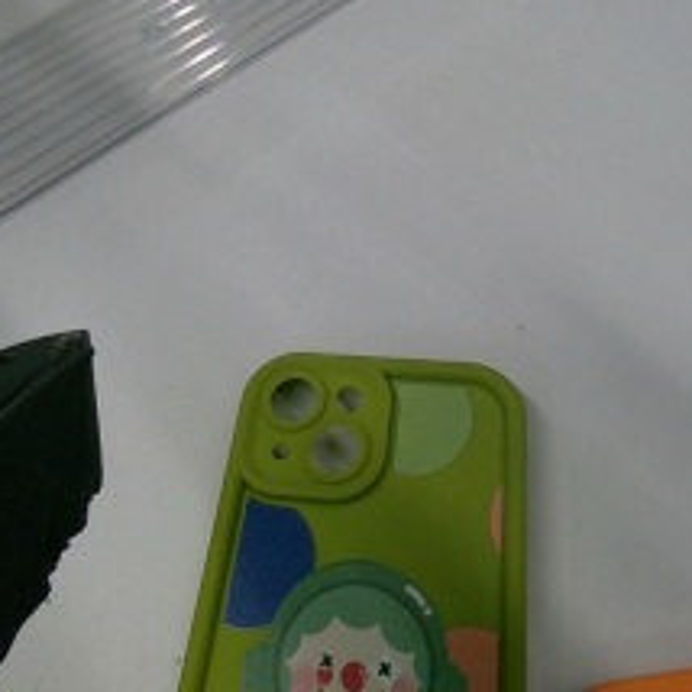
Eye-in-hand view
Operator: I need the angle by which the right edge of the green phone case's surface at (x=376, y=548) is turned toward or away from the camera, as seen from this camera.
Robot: toward by 5 deg
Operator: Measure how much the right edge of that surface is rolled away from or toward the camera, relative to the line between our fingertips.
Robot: toward by 6 deg
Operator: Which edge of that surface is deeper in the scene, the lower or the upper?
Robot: upper
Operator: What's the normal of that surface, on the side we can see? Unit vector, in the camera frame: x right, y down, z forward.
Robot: [-0.12, -0.47, -0.87]
